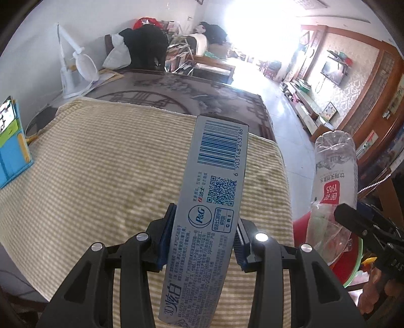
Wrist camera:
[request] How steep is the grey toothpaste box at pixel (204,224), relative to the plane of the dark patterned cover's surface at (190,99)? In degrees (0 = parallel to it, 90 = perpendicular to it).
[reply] 23 degrees
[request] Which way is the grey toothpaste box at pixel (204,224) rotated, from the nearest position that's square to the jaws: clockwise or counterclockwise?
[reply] clockwise
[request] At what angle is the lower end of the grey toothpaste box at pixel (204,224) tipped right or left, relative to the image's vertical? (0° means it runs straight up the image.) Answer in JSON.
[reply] {"direction": "left", "degrees": 12}
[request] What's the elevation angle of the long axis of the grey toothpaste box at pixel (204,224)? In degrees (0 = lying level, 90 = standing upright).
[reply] 23 degrees
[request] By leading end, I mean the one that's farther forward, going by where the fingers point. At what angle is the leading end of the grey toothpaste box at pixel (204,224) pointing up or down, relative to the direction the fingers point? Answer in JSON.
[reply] {"direction": "up", "degrees": 60}
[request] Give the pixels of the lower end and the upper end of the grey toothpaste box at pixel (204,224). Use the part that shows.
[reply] (180,327) and (223,117)
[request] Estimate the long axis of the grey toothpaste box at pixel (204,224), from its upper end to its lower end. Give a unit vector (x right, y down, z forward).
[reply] (-0.20, 0.94, -0.29)
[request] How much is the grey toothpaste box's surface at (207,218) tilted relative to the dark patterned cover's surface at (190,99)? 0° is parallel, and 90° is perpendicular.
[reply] 24 degrees
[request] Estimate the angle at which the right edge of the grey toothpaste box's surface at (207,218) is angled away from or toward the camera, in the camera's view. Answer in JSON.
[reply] {"direction": "away", "degrees": 4}
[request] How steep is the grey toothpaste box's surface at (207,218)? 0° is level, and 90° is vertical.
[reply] 24 degrees
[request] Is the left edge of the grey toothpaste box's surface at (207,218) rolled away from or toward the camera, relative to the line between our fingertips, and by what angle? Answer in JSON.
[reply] {"direction": "toward", "degrees": 2}
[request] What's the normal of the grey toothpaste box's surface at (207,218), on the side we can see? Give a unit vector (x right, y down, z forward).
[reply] (0.04, -0.28, -0.96)
